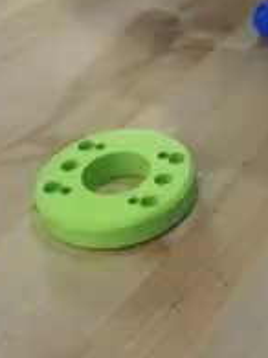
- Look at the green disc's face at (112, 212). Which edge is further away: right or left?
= Left
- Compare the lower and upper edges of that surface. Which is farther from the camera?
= Upper
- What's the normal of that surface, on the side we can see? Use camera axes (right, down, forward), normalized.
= (-0.18, -0.74, -0.64)
